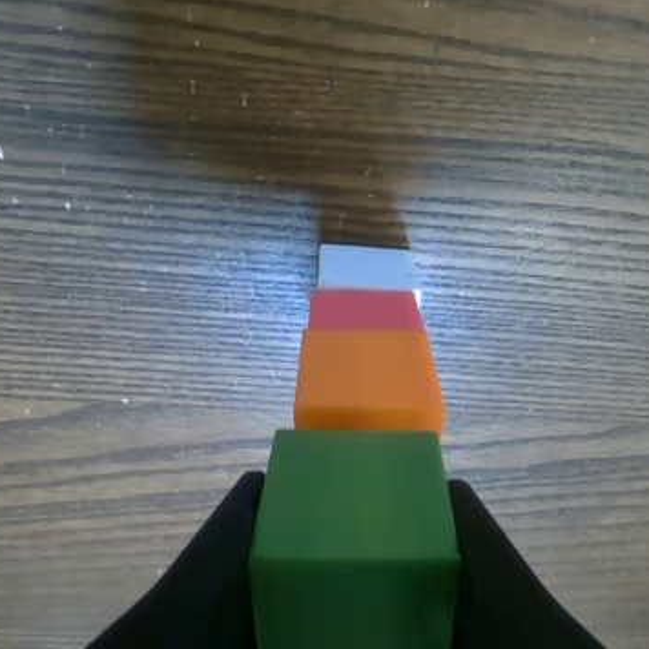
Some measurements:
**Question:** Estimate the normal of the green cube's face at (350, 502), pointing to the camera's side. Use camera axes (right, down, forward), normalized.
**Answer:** x=0.00, y=-0.85, z=-0.52

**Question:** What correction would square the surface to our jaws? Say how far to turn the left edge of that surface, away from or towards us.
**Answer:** Turn it 4° away from us.

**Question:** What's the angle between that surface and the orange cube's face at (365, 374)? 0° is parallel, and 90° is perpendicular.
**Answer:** 1°.

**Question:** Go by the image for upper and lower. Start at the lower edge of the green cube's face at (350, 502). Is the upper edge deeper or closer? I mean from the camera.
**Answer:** Deeper.

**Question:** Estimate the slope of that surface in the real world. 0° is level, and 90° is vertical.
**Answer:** 88°.

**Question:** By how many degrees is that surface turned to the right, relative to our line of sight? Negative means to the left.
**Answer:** 2

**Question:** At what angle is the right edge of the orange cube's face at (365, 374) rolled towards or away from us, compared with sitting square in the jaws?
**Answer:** 3° away.

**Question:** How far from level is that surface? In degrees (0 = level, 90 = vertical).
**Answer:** 86°.

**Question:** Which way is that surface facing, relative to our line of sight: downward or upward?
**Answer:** Up.

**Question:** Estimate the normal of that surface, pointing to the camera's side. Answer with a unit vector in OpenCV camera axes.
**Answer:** x=-0.01, y=-0.84, z=-0.54

